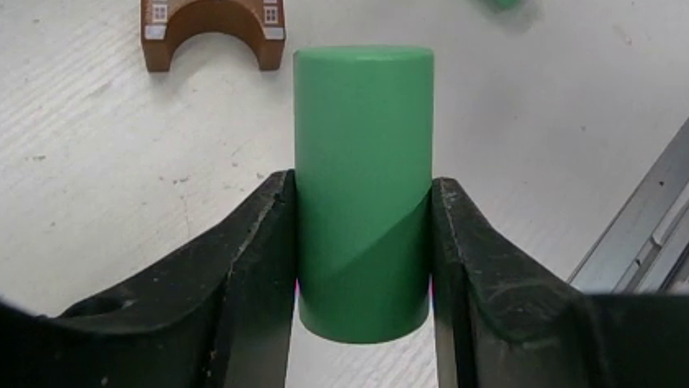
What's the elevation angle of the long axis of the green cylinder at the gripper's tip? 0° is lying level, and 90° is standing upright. 31 degrees.
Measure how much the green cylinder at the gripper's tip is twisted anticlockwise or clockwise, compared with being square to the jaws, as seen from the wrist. Anticlockwise by 1 degree.
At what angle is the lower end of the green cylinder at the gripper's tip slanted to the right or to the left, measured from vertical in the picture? Right by 1 degree.
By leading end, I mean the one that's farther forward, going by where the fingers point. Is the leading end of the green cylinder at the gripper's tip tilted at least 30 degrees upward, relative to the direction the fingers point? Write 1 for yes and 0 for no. 1
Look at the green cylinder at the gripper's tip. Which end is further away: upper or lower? Lower.
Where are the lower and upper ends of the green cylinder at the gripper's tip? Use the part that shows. [368, 342] and [361, 46]
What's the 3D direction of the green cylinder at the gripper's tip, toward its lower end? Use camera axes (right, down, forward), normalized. [0.03, 0.95, 0.30]
